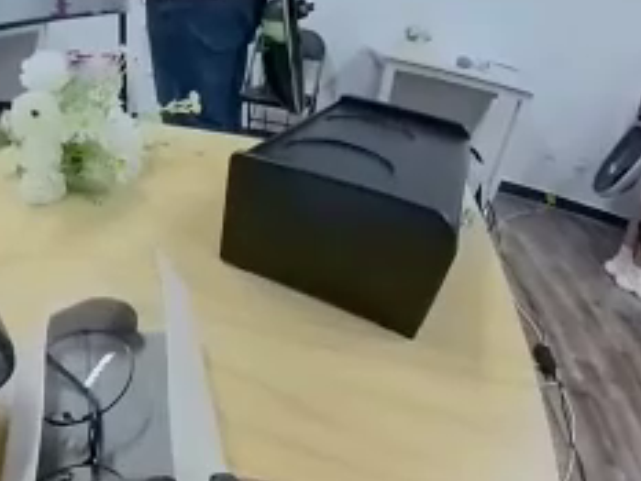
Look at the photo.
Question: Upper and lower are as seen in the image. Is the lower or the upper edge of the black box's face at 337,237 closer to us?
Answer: the upper edge

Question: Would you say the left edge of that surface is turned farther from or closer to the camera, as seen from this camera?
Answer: farther from the camera

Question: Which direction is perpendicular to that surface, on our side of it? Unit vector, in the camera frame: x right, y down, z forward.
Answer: [-0.32, 0.40, -0.86]

